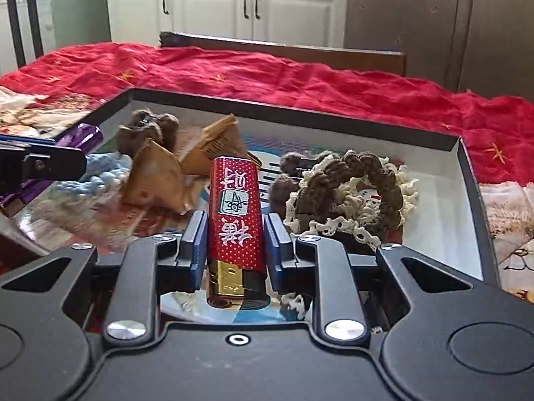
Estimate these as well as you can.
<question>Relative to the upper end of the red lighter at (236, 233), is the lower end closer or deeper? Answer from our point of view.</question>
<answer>closer</answer>
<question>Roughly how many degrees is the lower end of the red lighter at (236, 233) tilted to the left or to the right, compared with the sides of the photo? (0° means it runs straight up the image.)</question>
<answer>to the right by 1 degree</answer>
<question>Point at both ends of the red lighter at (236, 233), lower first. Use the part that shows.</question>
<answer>(238, 309) and (235, 156)</answer>
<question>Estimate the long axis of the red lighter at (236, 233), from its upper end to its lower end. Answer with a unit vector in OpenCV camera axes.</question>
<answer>x=0.08, y=0.70, z=-0.71</answer>
